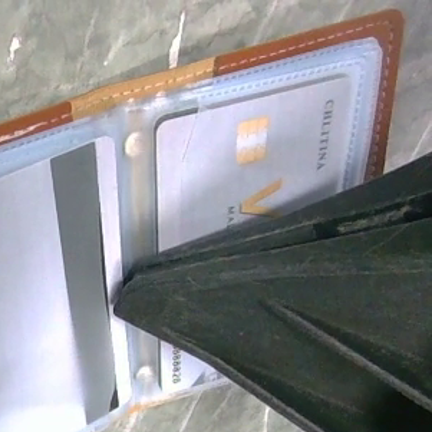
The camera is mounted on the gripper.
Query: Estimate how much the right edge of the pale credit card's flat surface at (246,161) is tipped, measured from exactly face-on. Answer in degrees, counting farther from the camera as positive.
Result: 40
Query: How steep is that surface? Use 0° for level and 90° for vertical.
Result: 12 degrees
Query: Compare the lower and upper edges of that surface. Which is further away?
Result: The lower edge
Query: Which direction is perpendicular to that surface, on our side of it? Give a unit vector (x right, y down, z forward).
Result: x=0.60, y=0.24, z=-0.77
